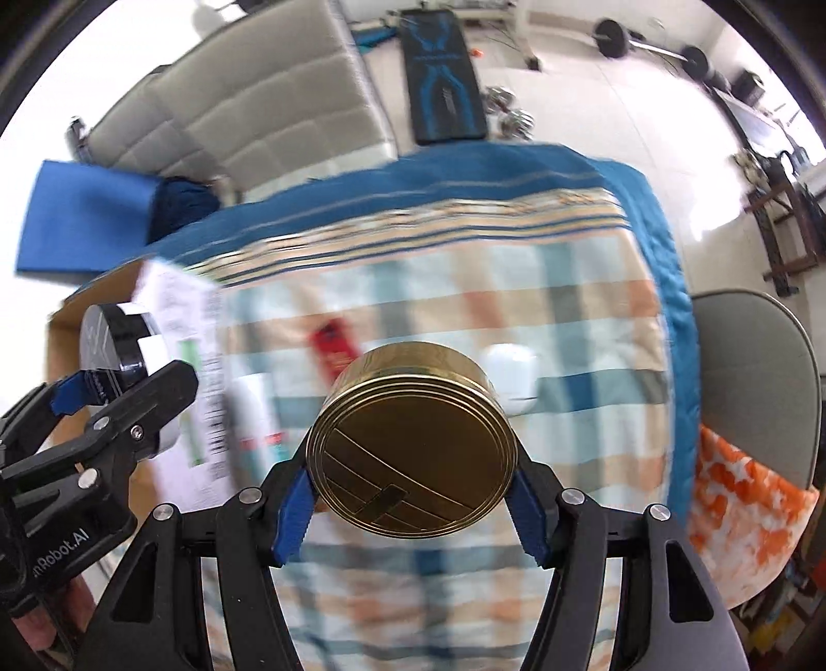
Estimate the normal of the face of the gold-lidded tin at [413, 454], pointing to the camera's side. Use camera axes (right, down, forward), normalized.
(0.00, 0.15, -0.99)
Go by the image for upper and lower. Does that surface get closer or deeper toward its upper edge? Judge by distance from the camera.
closer
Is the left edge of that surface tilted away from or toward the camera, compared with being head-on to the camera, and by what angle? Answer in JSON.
{"direction": "none", "degrees": 0}
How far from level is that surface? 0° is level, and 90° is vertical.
17 degrees
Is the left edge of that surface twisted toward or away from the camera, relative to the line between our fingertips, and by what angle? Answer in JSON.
{"direction": "none", "degrees": 0}
